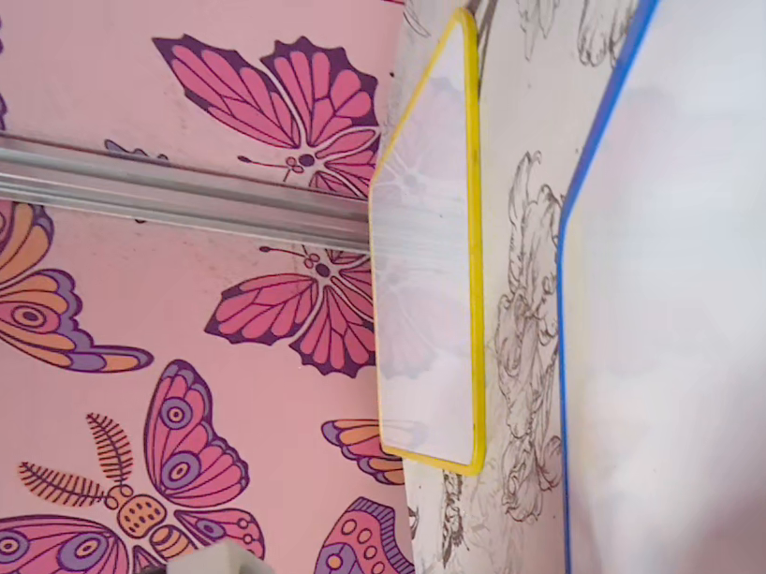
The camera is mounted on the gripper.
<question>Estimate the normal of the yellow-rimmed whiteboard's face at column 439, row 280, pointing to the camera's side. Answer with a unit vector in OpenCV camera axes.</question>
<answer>[-0.98, -0.05, -0.17]</answer>
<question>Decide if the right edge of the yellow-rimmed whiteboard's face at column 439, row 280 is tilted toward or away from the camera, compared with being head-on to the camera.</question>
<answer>toward</answer>
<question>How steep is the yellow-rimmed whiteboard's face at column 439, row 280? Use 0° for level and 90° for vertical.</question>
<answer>1 deg</answer>
